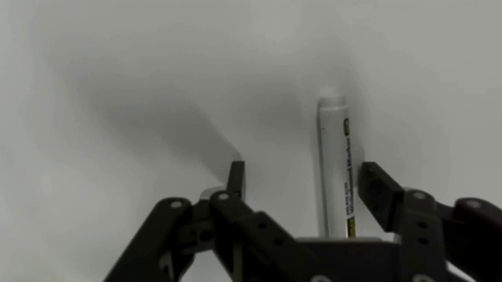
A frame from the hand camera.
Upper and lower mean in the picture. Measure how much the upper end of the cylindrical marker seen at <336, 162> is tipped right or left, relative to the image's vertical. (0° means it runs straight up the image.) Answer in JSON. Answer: {"direction": "left", "degrees": 4}
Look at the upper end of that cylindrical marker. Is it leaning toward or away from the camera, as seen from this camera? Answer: toward
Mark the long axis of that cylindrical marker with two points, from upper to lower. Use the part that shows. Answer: <331, 89> and <341, 237>
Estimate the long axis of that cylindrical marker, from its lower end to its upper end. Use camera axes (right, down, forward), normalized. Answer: (-0.13, -0.97, -0.21)
